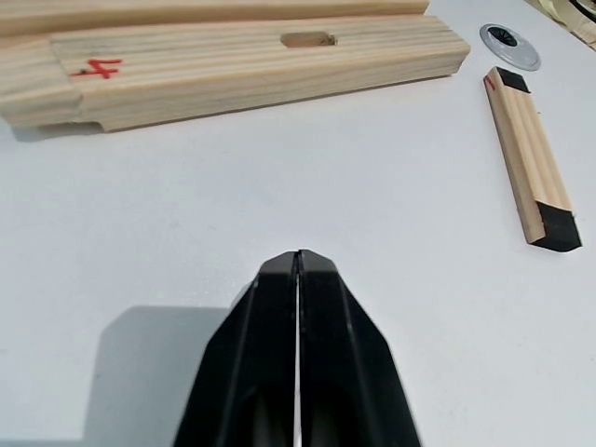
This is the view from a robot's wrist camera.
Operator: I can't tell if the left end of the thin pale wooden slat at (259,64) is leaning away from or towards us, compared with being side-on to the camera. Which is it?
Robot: Towards
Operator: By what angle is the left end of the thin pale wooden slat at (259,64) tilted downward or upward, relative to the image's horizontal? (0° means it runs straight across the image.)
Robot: Down by 7 degrees
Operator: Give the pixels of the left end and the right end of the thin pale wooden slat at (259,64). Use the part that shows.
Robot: (36,93) and (470,41)
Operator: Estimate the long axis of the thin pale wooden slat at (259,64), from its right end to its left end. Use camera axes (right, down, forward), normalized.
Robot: (-0.88, 0.30, -0.37)
